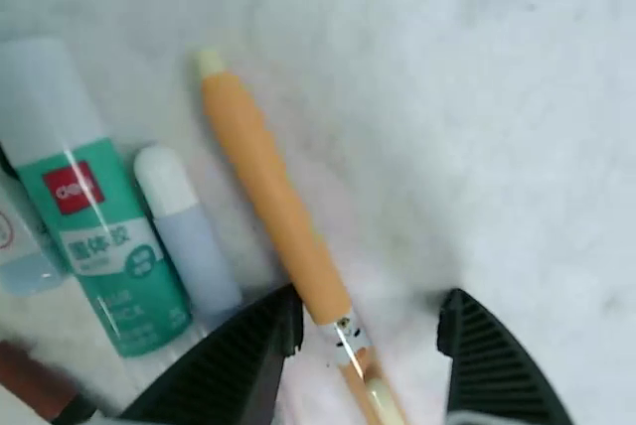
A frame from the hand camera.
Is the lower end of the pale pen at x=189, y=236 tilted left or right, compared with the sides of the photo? Right.
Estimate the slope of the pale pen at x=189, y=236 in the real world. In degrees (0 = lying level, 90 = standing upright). 4 degrees.
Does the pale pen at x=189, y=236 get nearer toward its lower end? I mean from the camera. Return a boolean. False
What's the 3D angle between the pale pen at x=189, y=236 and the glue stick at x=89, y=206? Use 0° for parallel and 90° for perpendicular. 2 degrees.
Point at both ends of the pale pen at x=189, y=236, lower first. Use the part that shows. x=227, y=322 and x=150, y=145
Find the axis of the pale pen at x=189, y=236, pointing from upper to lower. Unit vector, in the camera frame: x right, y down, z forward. [0.32, 0.92, 0.21]
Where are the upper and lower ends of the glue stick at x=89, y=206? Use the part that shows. x=7, y=40 and x=162, y=347
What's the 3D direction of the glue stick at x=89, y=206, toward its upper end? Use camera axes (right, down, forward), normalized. [-0.33, -0.92, -0.24]
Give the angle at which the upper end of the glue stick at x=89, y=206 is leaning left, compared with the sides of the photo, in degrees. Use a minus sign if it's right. 27
